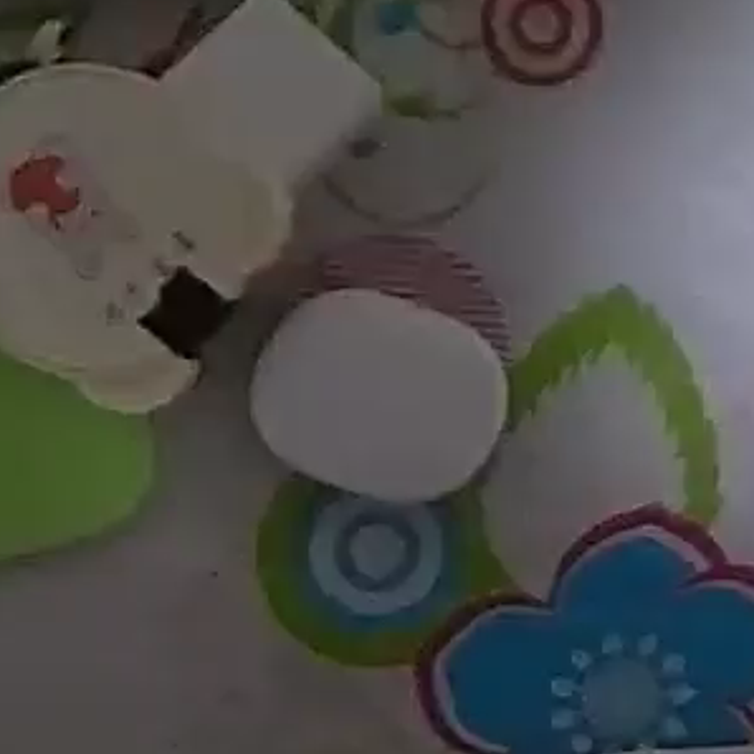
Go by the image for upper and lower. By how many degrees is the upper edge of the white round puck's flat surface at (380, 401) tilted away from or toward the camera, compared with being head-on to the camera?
0°

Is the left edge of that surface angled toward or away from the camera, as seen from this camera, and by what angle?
3° away from the camera

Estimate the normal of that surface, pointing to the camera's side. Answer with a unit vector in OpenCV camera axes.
[-0.05, -0.02, -1.00]

